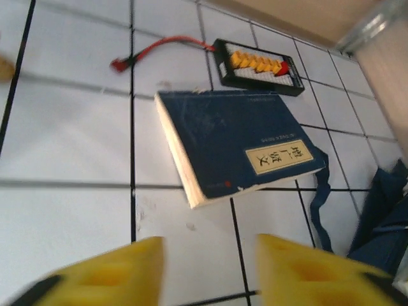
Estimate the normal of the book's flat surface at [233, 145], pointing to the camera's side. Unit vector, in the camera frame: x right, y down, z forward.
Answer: (0.40, -0.50, -0.77)
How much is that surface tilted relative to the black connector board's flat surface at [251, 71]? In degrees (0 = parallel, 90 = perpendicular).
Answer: 7°
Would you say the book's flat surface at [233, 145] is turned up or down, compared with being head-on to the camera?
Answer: up
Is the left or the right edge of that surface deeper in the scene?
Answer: the right edge
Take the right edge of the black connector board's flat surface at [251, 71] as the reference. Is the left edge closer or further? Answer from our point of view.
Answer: closer
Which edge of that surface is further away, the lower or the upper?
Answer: the upper edge
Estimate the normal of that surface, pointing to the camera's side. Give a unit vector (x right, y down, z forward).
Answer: (0.43, -0.39, -0.81)
